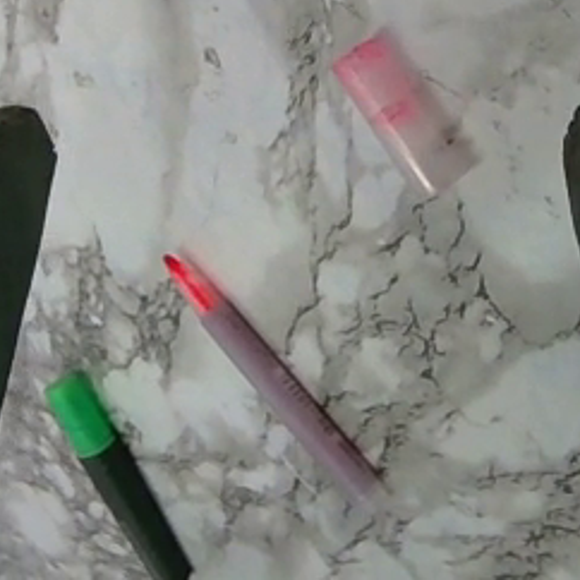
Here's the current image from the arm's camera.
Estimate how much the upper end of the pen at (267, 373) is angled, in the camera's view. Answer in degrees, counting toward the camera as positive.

-9

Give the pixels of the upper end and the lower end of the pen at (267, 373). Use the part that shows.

(168, 255) and (373, 498)

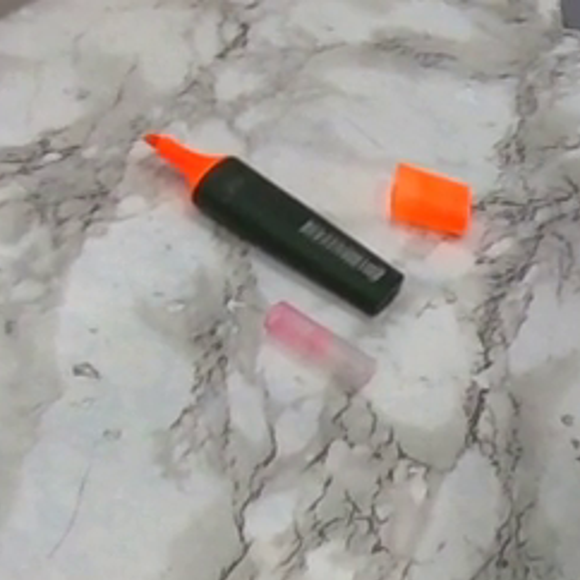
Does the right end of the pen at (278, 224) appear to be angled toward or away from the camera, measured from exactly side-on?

Toward.

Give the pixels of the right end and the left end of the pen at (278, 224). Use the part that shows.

(392, 299) and (145, 136)

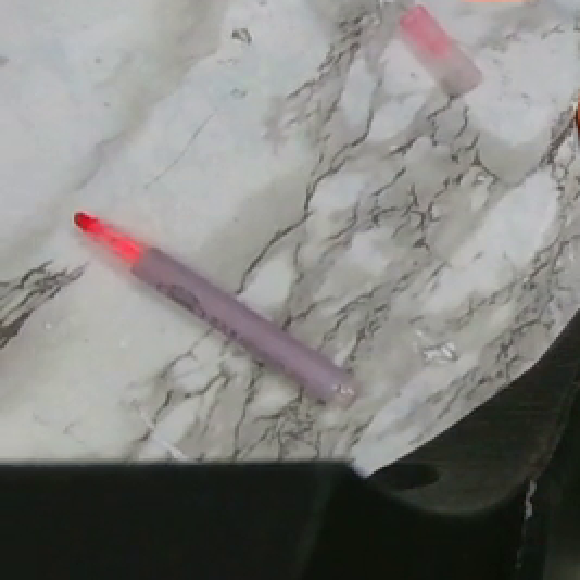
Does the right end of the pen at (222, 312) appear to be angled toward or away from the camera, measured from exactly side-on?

Toward.

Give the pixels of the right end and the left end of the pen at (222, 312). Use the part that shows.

(354, 397) and (75, 215)

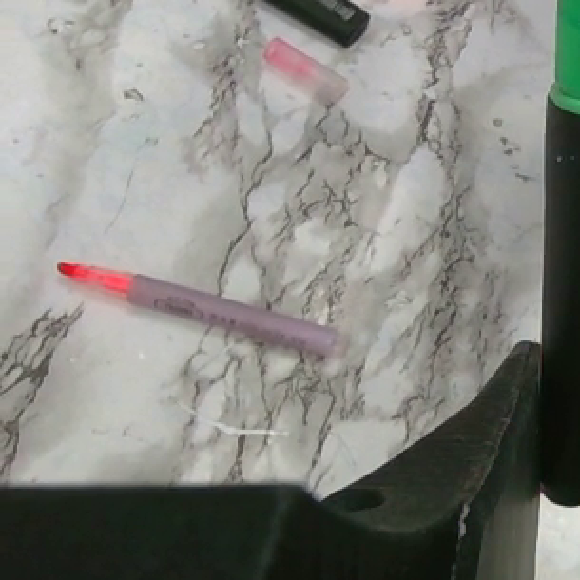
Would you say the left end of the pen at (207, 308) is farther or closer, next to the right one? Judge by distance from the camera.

Farther.

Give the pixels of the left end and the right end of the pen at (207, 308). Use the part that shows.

(57, 266) and (337, 345)

